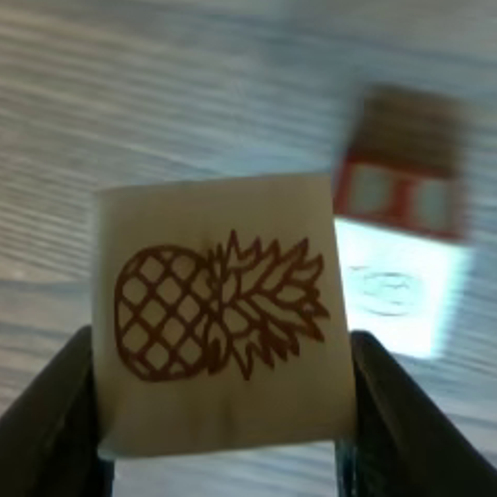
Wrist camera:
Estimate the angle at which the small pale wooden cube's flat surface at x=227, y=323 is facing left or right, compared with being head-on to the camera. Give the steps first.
Normal (right, down, forward): [0.06, -0.09, -0.99]
Result: 2° right.

